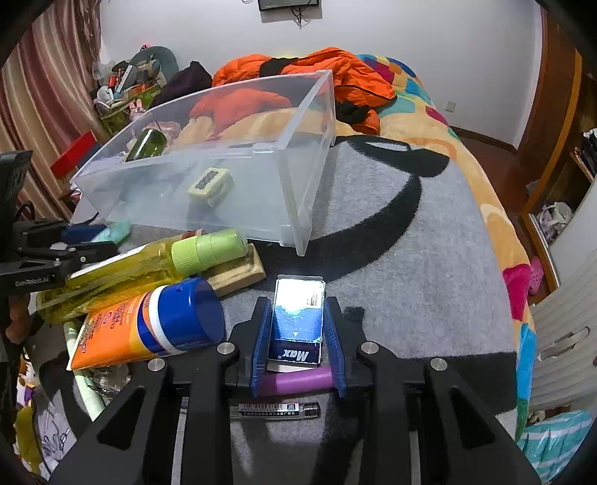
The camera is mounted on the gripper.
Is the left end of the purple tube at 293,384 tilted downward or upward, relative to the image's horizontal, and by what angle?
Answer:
Downward by 7 degrees
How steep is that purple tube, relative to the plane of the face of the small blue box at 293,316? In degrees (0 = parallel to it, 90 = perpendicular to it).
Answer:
2 degrees
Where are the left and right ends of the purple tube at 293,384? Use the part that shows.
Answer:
253,388 and 333,377
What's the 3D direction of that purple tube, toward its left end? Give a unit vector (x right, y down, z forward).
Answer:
x=-0.99, y=0.17, z=-0.02
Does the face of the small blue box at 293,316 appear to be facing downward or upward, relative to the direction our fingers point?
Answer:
Upward
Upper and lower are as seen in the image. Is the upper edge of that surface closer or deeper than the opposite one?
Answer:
Deeper
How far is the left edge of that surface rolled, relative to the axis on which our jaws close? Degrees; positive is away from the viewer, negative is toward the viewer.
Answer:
7
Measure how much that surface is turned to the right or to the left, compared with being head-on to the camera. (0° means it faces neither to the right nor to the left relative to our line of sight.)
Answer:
To the left by 7 degrees
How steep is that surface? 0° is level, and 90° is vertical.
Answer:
5 degrees
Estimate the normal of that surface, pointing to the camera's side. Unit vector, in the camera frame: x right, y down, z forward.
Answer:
x=-0.10, y=-0.50, z=-0.86
